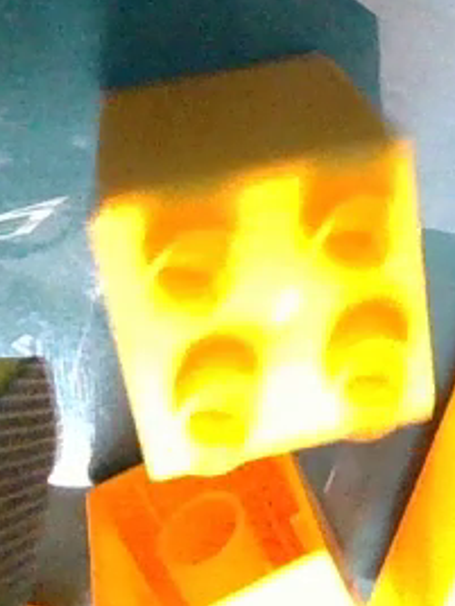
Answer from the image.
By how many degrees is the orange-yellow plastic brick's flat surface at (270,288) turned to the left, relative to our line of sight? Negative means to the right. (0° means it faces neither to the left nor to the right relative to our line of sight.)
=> -11
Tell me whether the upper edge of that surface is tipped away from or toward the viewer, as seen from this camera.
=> toward the viewer
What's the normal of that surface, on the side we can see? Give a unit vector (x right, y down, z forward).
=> (0.13, 0.46, -0.88)
